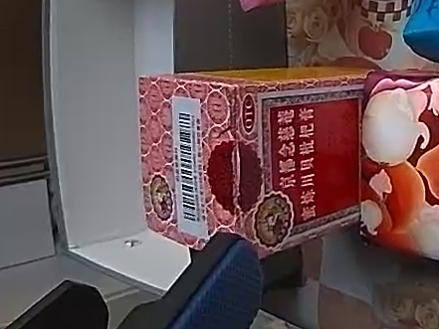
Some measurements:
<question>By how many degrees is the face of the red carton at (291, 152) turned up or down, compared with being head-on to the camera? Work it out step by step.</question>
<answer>Normal (right, down, forward): x=0.63, y=0.13, z=-0.76
Result: 10 degrees down</answer>
